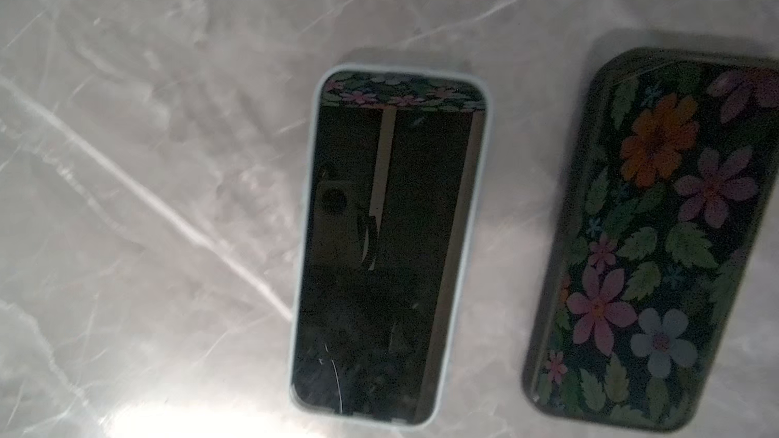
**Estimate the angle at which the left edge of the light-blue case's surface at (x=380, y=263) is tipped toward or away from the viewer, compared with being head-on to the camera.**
Toward by 4°

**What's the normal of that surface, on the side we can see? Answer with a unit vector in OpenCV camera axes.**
x=0.10, y=0.02, z=-0.99

